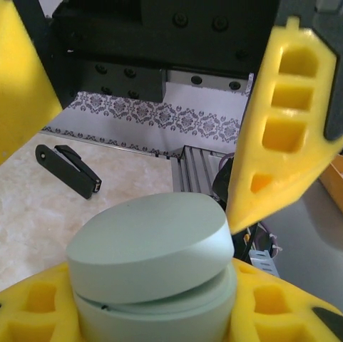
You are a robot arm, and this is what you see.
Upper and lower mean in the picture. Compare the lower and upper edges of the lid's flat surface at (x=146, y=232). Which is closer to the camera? The lower edge
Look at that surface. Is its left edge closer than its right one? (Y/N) N
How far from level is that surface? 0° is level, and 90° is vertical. 33°
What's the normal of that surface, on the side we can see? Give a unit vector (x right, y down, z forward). [-0.18, -0.96, -0.22]
